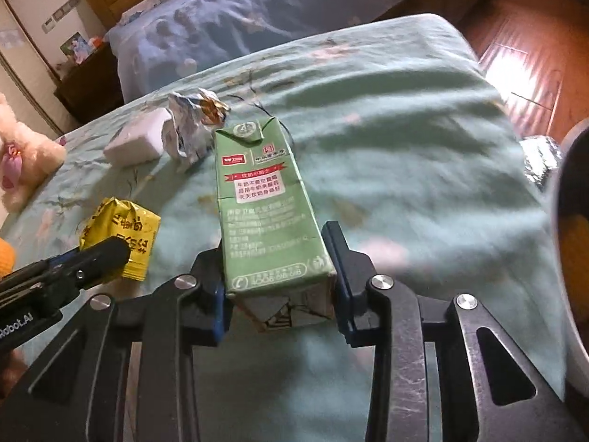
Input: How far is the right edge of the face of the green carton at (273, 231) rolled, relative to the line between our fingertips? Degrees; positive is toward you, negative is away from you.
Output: 9
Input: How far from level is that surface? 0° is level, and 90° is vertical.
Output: 15°
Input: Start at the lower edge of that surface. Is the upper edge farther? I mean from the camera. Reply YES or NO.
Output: YES
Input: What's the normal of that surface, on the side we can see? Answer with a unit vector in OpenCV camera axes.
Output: [-0.12, -0.60, -0.79]
